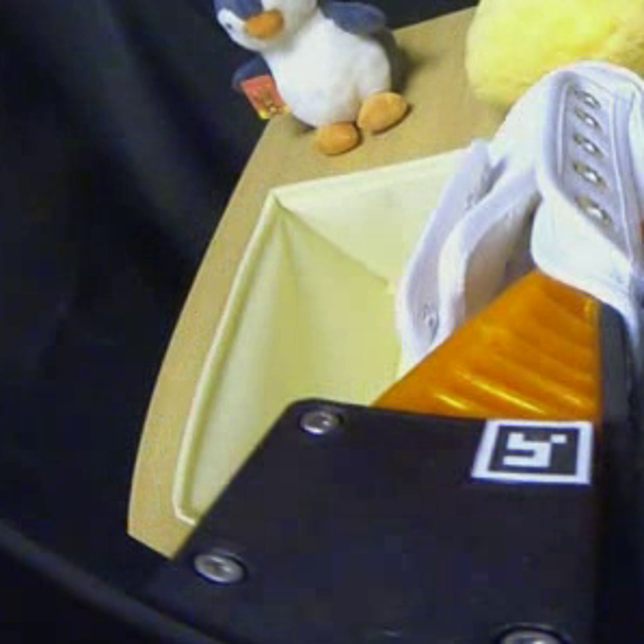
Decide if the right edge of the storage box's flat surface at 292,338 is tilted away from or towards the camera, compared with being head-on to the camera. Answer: away
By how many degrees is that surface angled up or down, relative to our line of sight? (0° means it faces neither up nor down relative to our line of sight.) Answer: up by 2 degrees
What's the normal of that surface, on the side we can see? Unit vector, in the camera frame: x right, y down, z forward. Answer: [0.73, -0.05, -0.69]
